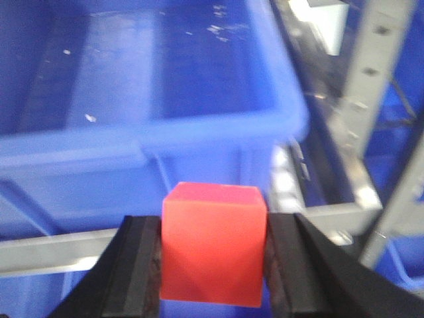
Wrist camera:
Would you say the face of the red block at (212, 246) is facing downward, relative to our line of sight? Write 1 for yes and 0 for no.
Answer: 1
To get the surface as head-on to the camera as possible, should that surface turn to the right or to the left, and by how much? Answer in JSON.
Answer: {"turn": "right", "degrees": 2}
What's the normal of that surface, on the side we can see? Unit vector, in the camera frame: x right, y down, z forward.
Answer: [-0.03, 0.29, -0.96]
